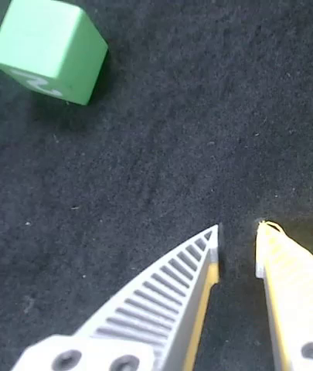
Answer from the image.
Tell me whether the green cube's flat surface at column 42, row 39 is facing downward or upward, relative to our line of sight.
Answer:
upward
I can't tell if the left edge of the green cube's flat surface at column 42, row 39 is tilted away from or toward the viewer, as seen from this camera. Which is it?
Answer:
away from the viewer
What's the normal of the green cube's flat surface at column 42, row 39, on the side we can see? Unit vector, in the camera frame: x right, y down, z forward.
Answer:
(-0.18, -0.11, -0.98)
